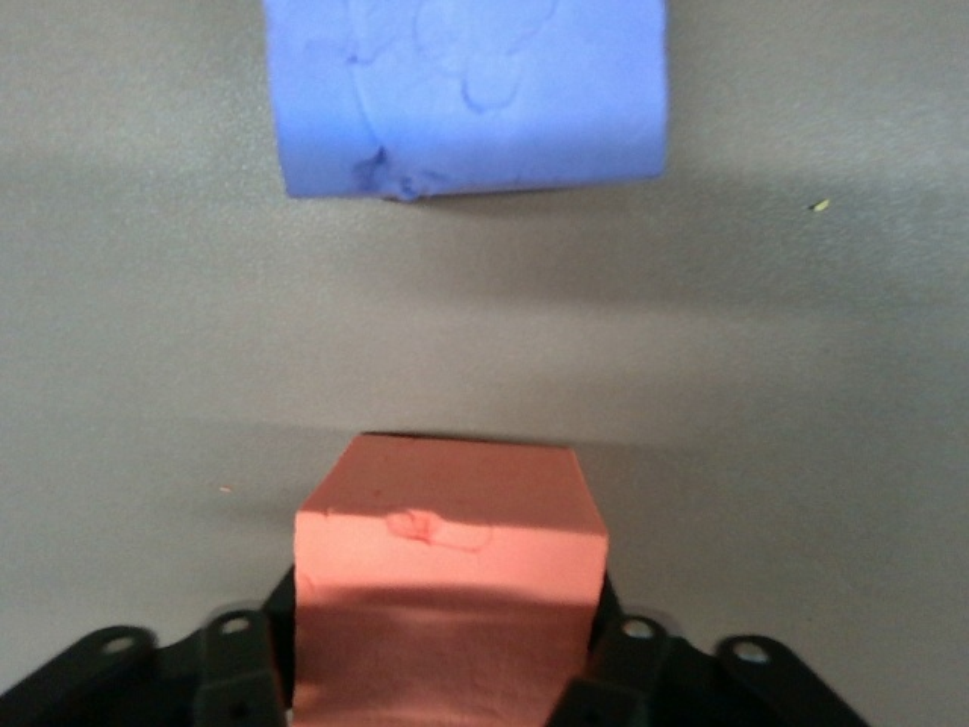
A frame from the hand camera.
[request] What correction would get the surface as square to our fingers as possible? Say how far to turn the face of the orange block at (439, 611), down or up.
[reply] turn it 5° up
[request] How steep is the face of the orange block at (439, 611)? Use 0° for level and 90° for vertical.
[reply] 8°
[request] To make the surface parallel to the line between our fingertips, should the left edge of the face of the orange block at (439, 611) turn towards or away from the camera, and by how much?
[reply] turn it 1° away from the camera
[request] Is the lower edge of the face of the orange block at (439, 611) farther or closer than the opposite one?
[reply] farther
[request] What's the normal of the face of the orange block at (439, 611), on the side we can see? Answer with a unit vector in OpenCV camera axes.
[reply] (0.00, 0.16, -0.99)
